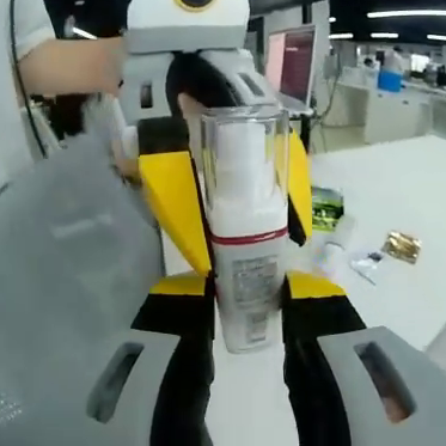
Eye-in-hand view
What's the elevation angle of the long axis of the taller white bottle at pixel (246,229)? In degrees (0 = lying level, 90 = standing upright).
77°

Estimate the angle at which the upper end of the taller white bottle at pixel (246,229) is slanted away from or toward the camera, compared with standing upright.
away from the camera by 13°

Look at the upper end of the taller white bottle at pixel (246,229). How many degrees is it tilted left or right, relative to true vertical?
left by 1°

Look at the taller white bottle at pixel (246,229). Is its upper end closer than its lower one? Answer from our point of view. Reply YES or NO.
YES

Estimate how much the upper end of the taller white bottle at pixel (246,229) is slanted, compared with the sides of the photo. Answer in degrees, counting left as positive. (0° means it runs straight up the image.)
1

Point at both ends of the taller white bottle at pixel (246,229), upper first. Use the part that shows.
(244,105) and (249,352)

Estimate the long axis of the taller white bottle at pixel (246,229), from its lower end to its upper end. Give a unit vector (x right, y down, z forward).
(-0.04, -0.91, -0.40)

